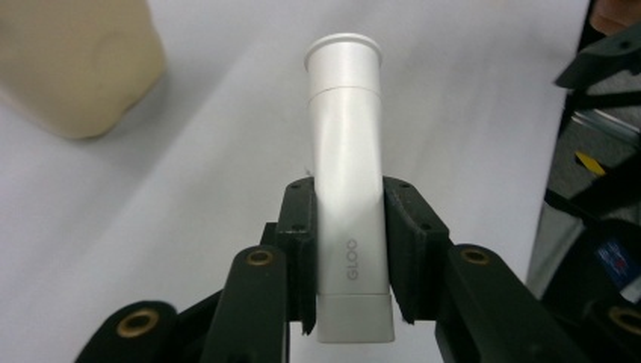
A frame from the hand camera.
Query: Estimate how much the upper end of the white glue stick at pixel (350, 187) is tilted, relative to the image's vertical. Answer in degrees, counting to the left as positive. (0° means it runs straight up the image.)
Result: 2
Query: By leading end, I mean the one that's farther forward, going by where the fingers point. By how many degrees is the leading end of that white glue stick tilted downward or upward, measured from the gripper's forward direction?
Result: 60 deg upward
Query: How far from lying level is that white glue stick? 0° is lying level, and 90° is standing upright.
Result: 9 deg
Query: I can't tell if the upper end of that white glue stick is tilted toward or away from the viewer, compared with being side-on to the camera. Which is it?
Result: away from the viewer
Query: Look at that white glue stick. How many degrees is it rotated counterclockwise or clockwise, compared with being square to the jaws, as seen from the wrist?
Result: 1 deg counterclockwise
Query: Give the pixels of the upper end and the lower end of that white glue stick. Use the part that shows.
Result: (344, 34) and (355, 342)
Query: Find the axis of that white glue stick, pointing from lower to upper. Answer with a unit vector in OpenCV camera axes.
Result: [-0.02, -0.98, 0.22]
